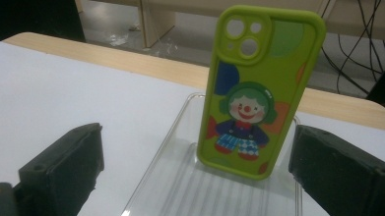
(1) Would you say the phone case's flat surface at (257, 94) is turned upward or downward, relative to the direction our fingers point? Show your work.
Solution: Normal (right, down, forward): (-0.28, 0.39, -0.88)
Fingers: (-0.08, -0.26, 0.96)
Result: downward
